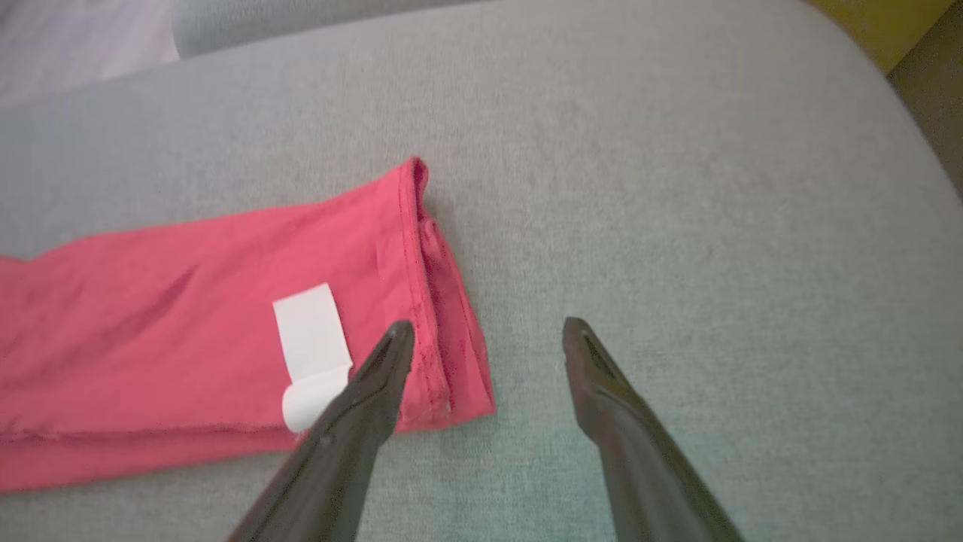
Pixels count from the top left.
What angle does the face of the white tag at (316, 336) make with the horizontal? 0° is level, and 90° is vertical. 3°
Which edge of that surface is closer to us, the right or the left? Right
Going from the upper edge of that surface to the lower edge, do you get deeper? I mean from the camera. No
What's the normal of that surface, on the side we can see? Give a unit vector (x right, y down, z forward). (-0.09, -0.39, -0.92)
